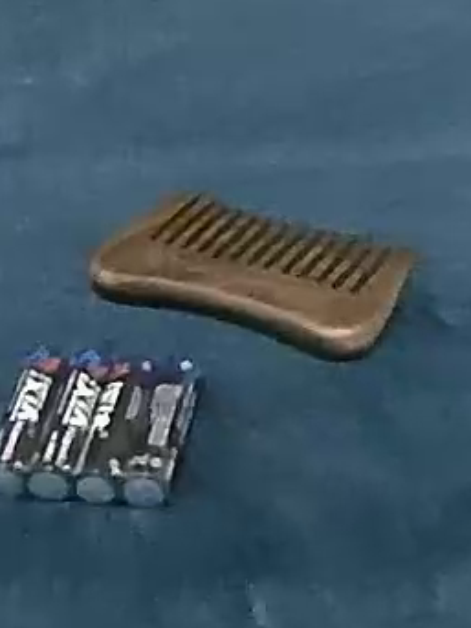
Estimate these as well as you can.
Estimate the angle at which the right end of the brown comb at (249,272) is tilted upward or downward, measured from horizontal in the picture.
15° downward
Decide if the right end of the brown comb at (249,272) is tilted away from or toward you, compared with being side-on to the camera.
toward me
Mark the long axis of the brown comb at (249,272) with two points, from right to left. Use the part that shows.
(400,315) and (97,235)
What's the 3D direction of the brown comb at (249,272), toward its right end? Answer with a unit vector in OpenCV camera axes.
(0.88, 0.27, -0.39)
